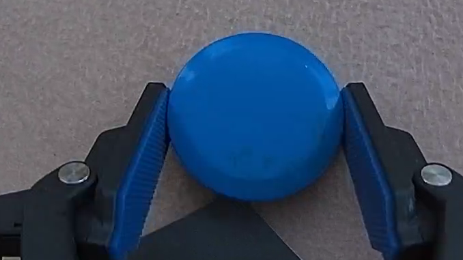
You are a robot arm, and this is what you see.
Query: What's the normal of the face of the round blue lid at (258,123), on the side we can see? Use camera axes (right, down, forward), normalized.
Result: x=-0.06, y=-0.12, z=-0.99
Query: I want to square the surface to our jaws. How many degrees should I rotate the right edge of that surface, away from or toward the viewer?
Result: Turn it 1 degree away from the viewer
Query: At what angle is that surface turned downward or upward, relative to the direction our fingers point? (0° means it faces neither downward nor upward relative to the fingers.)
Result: 41 degrees up
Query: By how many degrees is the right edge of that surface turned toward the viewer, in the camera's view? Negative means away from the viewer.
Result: 0
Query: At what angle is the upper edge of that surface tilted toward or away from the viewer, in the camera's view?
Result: 8 degrees away
